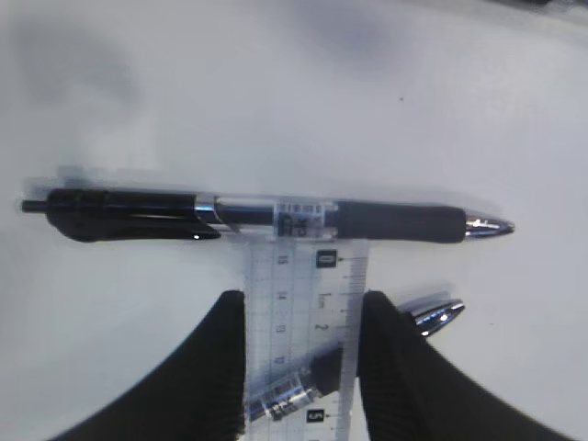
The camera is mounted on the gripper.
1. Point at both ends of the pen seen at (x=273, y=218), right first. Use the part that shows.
(x=514, y=225) and (x=21, y=211)
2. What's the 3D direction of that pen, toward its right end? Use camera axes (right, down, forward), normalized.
[1.00, 0.03, 0.01]
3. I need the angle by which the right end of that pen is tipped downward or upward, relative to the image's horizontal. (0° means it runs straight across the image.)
2 degrees downward
